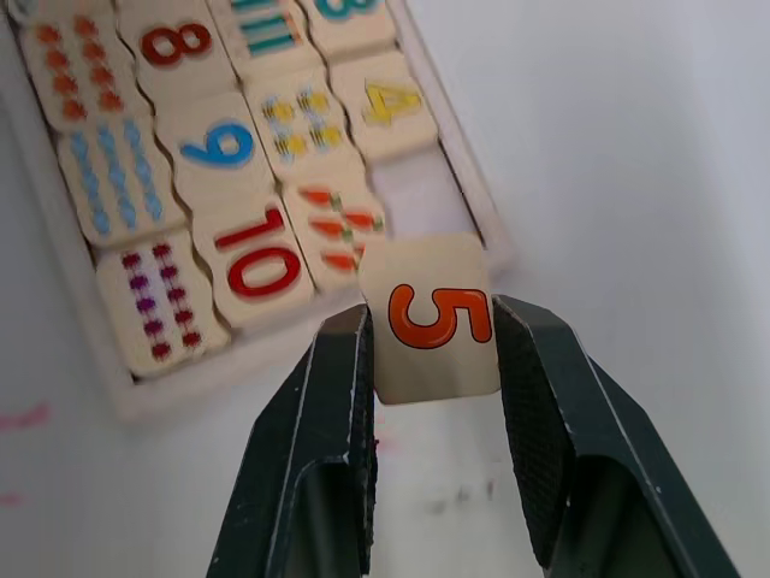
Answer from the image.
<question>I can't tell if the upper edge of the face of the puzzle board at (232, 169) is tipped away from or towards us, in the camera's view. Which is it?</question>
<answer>Away.</answer>
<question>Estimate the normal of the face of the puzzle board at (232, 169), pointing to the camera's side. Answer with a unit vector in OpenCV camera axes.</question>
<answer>[0.16, -0.14, -0.98]</answer>
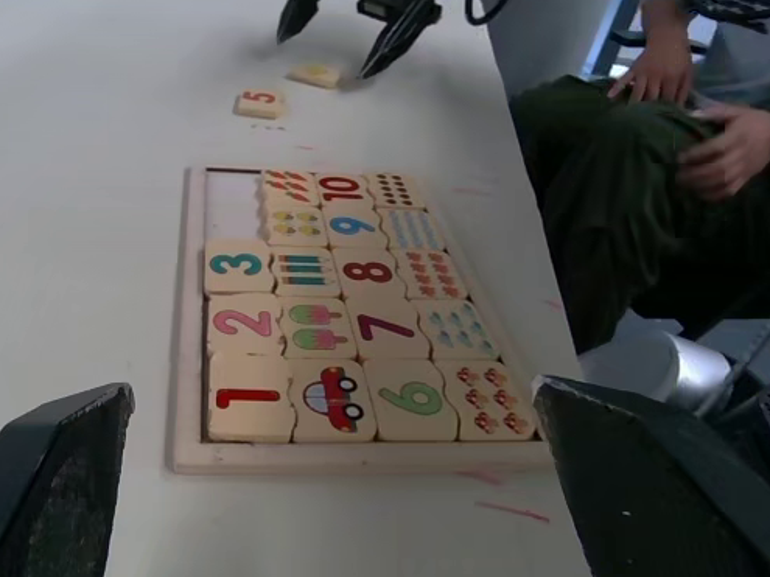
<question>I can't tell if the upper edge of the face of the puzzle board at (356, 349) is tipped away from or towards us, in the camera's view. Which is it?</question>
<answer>Away.</answer>
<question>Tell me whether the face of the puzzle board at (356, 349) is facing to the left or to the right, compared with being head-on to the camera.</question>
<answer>Right.</answer>
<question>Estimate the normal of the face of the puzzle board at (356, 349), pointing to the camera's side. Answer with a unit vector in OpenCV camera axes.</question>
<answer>[0.21, -0.79, -0.58]</answer>
